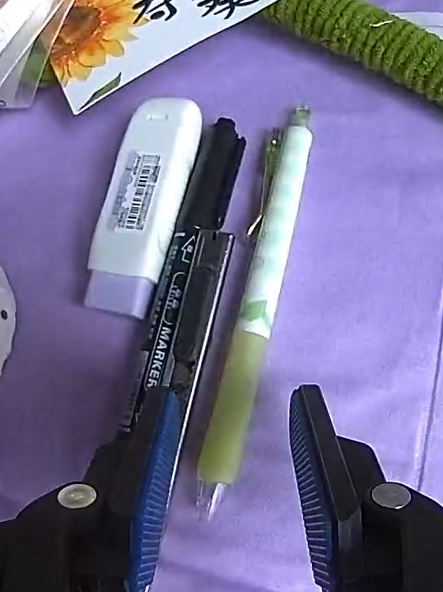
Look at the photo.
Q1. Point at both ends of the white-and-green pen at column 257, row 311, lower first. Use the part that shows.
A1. column 207, row 515 and column 304, row 106

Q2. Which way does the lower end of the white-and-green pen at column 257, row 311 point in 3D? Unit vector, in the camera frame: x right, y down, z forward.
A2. (-0.24, 0.92, -0.30)

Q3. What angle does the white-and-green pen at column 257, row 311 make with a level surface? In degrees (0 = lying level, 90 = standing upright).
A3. 1 deg.

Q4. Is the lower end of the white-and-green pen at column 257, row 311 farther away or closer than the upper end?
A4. Closer.

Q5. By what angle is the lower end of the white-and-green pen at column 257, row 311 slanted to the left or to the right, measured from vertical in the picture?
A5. Left by 13 deg.

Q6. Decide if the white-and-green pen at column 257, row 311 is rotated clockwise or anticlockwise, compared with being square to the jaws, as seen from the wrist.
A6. Clockwise.

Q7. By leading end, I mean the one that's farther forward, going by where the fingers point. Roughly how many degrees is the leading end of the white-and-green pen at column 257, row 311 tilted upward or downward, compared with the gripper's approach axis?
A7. Up by 54 deg.

